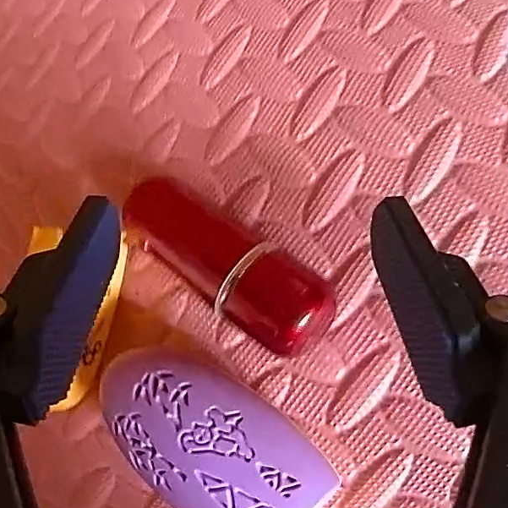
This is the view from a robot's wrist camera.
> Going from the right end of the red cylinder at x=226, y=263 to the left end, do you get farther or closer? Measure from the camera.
Farther.
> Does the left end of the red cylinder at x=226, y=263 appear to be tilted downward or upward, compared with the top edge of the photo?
Upward.
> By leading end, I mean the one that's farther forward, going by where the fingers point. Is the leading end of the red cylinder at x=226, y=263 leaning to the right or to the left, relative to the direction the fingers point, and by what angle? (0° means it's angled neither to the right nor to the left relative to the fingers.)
To the left by 45 degrees.
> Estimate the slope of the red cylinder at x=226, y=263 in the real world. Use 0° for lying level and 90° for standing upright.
4 degrees.
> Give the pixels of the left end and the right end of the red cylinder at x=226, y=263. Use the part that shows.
x=135, y=185 and x=320, y=336
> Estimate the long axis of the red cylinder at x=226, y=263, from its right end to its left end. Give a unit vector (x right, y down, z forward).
x=-0.71, y=-0.55, z=0.44
